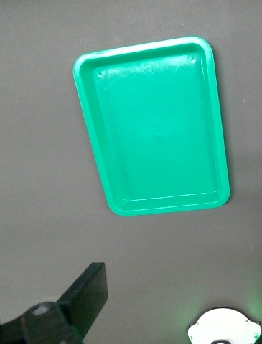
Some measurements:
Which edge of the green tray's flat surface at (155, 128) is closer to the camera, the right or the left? Right
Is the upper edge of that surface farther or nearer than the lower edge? Nearer
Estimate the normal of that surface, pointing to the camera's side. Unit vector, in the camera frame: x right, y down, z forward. x=-0.32, y=0.30, z=-0.90
